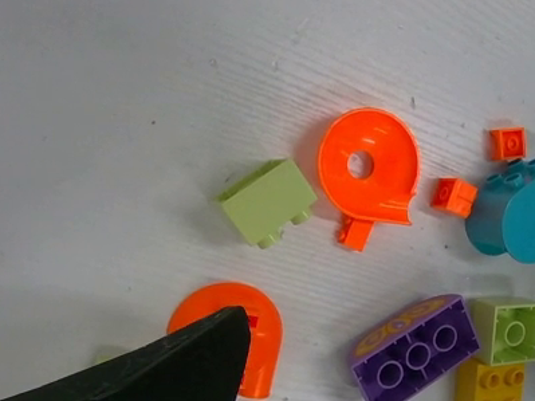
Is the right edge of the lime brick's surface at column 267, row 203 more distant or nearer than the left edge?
more distant
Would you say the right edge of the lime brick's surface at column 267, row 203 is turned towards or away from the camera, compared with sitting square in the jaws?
away
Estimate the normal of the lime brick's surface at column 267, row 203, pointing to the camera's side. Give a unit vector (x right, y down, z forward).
[0.20, 0.04, -0.98]
